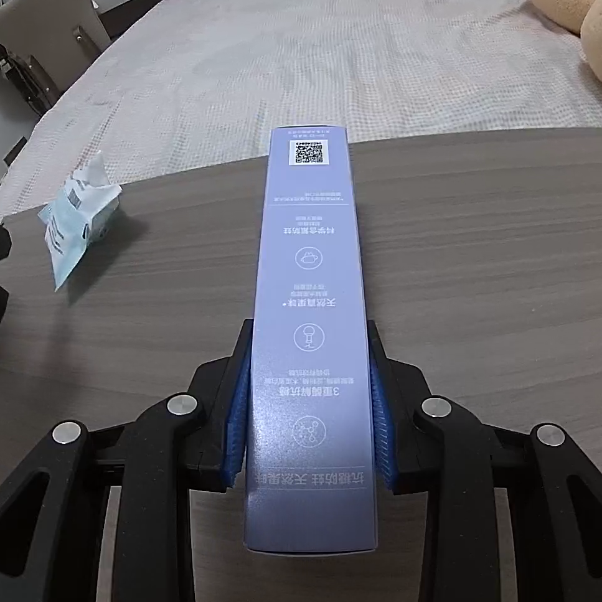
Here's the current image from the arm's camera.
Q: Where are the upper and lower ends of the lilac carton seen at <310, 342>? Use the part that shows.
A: <310, 126> and <310, 554>
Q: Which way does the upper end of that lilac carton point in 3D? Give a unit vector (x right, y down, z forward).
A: [0.01, -0.88, 0.48]
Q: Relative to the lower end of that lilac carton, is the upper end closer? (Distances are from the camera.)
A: Nope
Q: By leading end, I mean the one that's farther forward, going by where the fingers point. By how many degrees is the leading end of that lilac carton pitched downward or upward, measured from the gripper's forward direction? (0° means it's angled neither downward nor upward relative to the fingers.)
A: Upward by 38°
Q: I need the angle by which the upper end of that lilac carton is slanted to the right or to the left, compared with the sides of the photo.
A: 0°
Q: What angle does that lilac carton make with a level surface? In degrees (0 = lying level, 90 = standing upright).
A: 0°
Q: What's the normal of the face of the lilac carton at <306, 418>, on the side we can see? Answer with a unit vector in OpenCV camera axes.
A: [-0.08, -0.50, -0.86]
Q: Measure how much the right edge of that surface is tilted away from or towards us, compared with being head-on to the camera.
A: Towards us by 4°
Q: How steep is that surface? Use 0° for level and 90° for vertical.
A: 10°
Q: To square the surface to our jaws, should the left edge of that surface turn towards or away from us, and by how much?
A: Turn it towards us by 4°
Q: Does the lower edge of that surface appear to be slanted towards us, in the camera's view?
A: Yep
